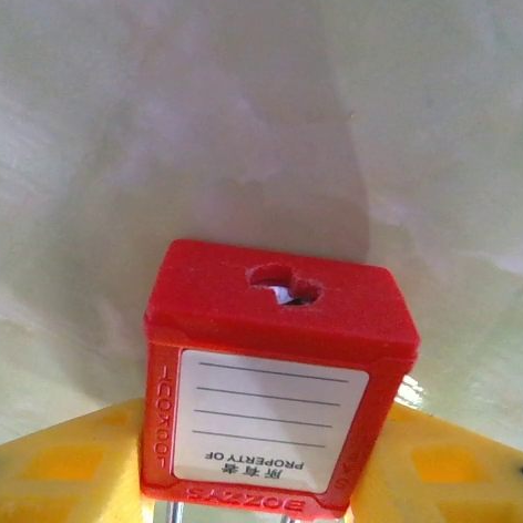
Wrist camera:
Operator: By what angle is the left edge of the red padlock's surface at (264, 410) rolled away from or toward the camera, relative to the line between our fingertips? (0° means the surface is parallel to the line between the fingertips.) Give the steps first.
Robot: Normal (right, down, forward): [0.00, 0.45, -0.89]
Line between the fingertips: [1.00, 0.01, 0.02]
Result: 1° away
